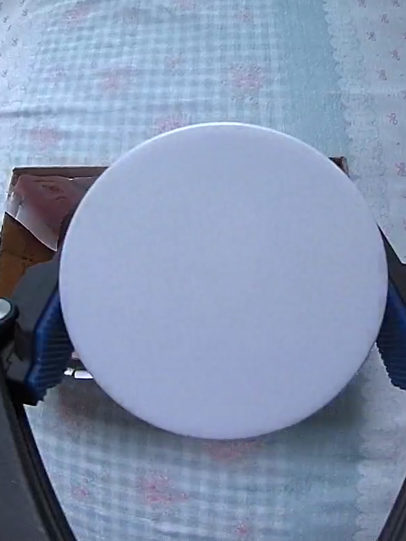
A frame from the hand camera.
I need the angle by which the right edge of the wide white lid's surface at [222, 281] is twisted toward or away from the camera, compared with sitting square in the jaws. 2 degrees toward
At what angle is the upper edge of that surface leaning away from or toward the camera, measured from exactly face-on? 2 degrees away
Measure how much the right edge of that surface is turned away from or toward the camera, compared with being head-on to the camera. 2 degrees toward
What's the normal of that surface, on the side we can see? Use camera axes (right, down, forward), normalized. [-0.08, -0.07, -0.99]
